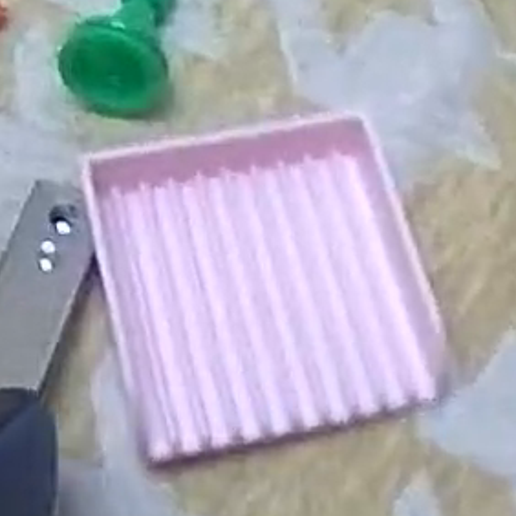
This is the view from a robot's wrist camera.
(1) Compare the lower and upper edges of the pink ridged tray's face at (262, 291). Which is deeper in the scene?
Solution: upper
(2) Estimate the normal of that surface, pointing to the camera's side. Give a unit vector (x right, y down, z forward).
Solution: [0.03, -0.44, -0.90]
